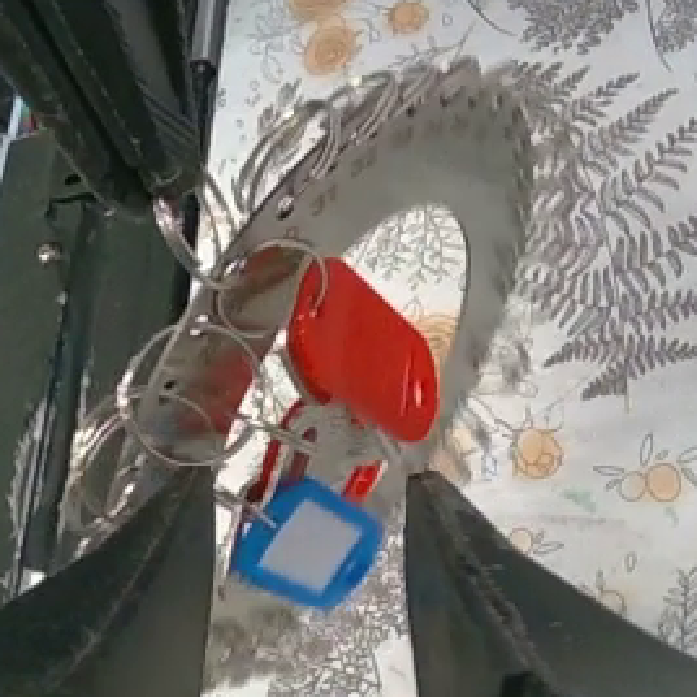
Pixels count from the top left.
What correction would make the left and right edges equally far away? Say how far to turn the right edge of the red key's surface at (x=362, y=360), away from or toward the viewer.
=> turn it 53° toward the viewer
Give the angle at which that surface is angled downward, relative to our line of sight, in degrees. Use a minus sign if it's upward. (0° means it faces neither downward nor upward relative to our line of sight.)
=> -1
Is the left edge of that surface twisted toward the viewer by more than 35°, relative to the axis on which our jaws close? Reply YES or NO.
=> YES
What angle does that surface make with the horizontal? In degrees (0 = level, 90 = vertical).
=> 79°
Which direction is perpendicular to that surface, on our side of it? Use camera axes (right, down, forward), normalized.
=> (0.79, -0.02, -0.61)
